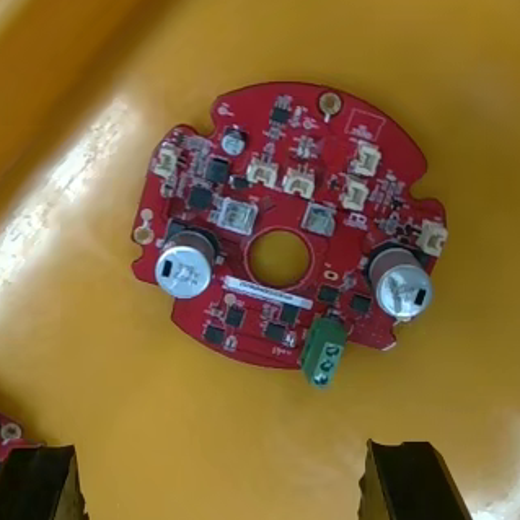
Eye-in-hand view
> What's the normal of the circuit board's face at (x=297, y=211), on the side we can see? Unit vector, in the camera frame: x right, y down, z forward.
(0.00, 0.37, -0.93)
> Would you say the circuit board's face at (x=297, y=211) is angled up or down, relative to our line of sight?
down
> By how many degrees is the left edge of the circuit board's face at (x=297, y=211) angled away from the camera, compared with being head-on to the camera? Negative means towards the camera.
-3
